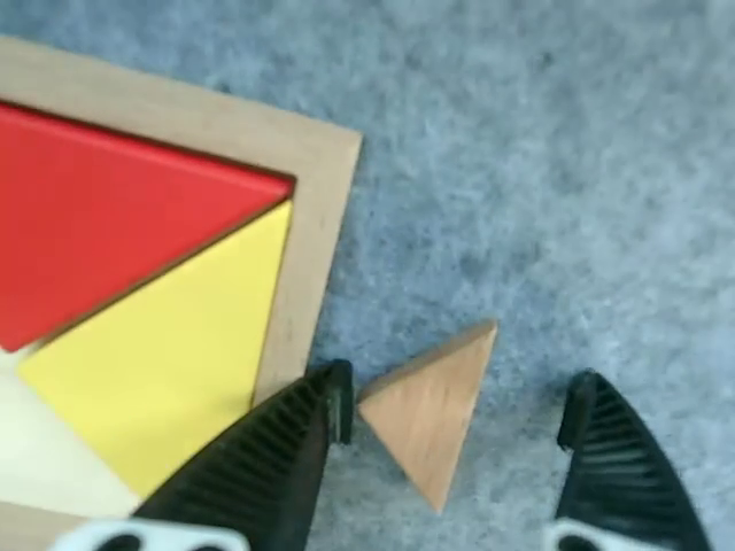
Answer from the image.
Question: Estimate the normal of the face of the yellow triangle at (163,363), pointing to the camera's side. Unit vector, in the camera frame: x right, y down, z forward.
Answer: x=-0.03, y=0.36, z=-0.93

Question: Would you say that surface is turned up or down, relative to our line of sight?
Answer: Down

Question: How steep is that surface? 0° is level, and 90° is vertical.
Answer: 1 degree

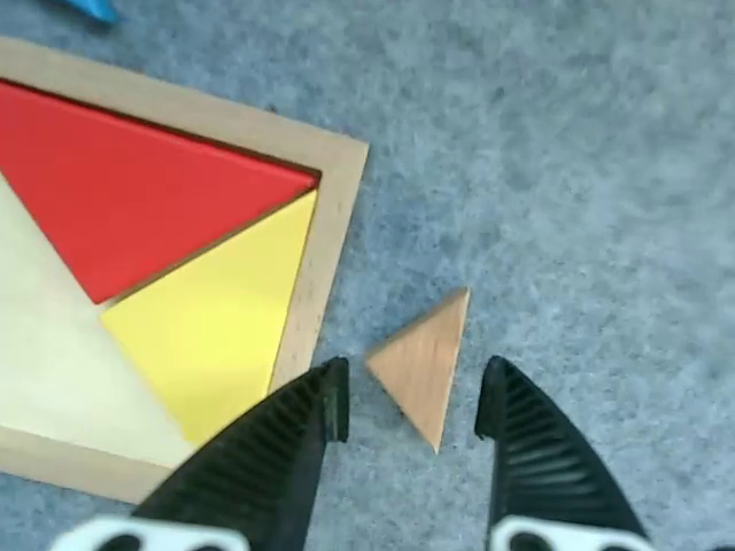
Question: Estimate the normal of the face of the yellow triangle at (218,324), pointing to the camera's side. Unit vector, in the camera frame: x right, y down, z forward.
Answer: x=-0.02, y=0.25, z=-0.97

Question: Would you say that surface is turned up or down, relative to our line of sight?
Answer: Down

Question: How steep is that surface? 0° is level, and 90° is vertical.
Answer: 1 degree

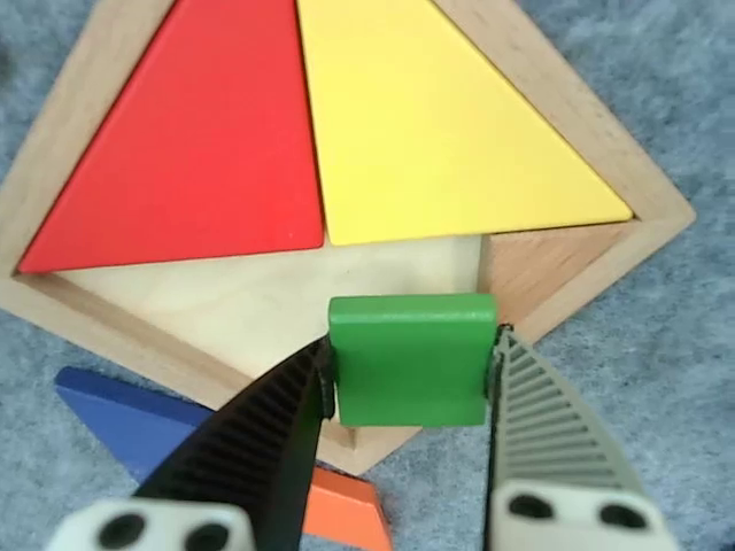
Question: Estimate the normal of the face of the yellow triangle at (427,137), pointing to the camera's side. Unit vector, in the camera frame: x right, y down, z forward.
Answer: x=0.06, y=0.55, z=-0.84

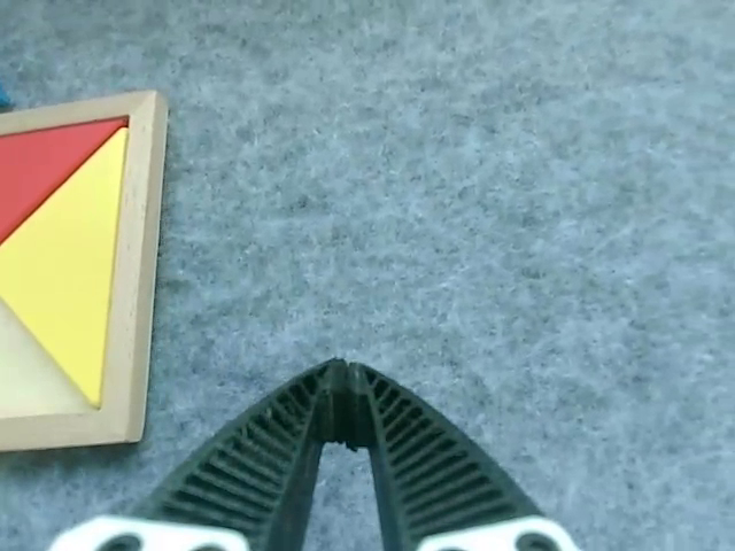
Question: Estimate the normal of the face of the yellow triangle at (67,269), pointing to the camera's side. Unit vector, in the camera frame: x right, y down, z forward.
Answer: x=-0.14, y=-0.31, z=-0.94

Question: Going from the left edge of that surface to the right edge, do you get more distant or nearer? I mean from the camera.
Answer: Nearer

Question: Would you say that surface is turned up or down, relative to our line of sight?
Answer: Up

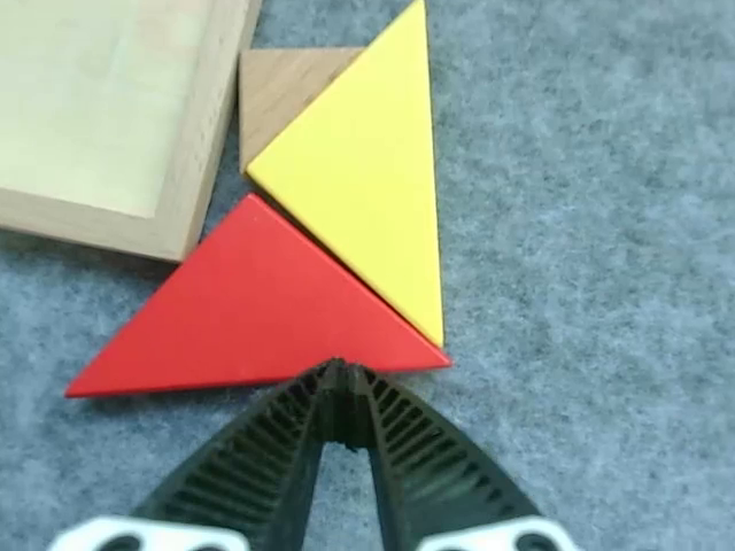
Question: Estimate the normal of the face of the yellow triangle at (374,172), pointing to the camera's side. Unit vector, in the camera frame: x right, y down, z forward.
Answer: x=0.01, y=-0.14, z=-0.99

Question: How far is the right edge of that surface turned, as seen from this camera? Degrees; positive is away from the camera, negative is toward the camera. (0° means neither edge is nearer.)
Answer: 1

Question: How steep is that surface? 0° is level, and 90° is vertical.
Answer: 0 degrees

